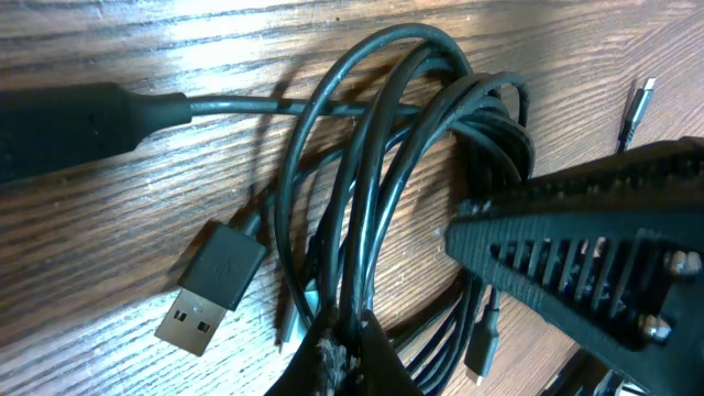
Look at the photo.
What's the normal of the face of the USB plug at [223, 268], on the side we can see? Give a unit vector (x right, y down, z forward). x=0.39, y=0.10, z=-0.92
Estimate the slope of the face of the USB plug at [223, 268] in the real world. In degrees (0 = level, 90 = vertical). 18°
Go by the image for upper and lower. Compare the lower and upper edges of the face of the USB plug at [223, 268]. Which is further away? Lower
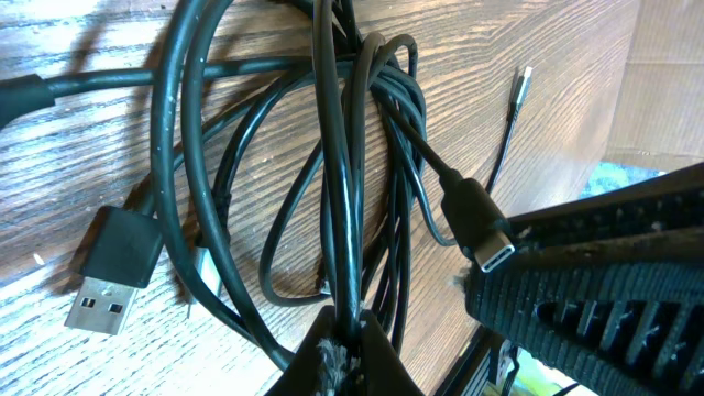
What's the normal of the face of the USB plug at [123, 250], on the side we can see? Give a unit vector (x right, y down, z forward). x=0.54, y=0.01, z=-0.84
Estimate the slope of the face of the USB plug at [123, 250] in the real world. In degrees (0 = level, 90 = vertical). 21°
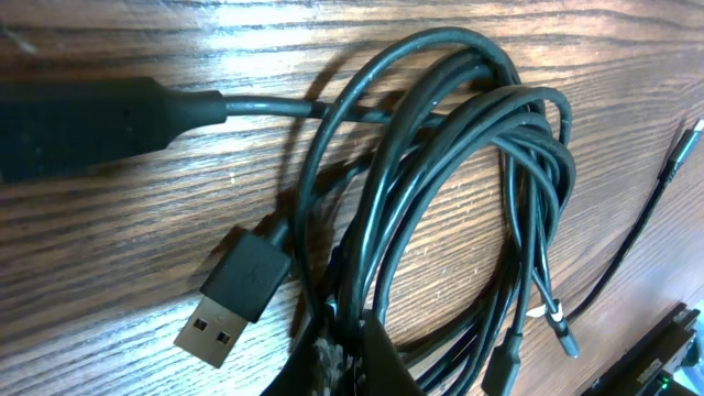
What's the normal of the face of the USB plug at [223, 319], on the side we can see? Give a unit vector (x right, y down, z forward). x=0.15, y=0.00, z=-0.99
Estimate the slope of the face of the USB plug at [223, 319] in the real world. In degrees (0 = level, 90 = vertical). 32°
